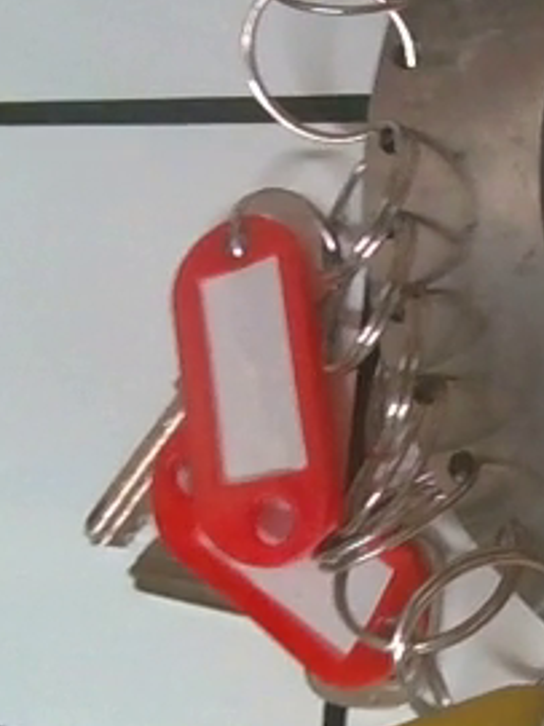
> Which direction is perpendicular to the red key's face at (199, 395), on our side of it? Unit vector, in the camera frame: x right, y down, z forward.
x=-0.58, y=-0.11, z=-0.81
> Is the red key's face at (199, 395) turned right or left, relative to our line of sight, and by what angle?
left by 39 degrees
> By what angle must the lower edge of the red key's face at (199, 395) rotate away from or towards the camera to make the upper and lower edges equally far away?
turn it away from the camera by 6 degrees
